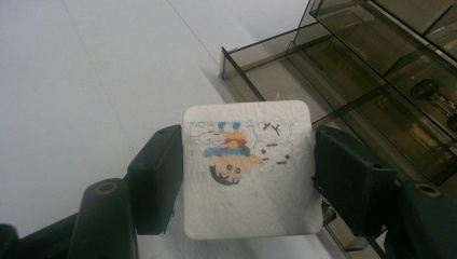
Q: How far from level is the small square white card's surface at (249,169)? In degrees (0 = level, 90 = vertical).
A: 22°
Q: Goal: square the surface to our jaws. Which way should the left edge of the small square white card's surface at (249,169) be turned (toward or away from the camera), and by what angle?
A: Turn it 3° toward the camera
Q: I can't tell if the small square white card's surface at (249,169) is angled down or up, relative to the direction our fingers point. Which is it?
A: Up
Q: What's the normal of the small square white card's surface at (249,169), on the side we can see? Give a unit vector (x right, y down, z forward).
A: [-0.04, -0.17, -0.98]
